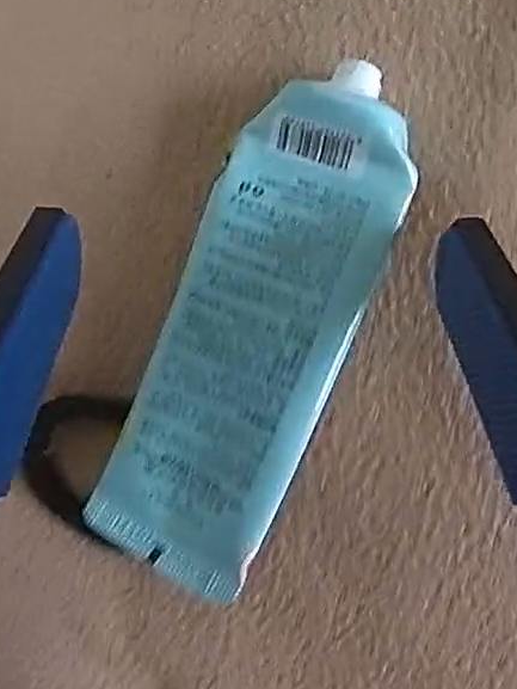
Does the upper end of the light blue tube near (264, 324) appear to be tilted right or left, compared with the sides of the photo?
right
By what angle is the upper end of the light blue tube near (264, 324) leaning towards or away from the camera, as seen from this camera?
towards the camera by 6 deg
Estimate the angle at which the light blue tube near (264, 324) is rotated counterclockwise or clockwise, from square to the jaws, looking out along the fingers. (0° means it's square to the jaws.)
clockwise by 24 deg
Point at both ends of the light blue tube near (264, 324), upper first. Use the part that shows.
(360, 60) and (157, 579)
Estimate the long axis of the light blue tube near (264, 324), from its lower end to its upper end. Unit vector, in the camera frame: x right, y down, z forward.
(0.35, -0.93, -0.12)
